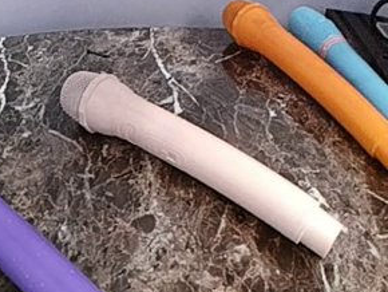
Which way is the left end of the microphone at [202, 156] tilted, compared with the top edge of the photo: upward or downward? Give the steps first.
Ends: left [63, 84]; right [333, 243]
Result: upward
